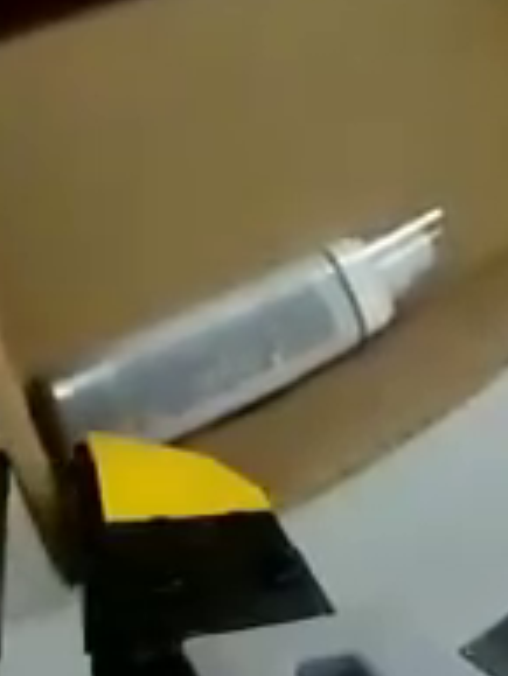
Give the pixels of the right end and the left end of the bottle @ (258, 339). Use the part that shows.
(451, 234) and (56, 428)
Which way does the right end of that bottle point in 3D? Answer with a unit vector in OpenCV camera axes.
[0.84, -0.40, 0.36]
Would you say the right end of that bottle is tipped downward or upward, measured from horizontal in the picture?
up
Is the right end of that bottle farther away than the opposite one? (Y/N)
Y
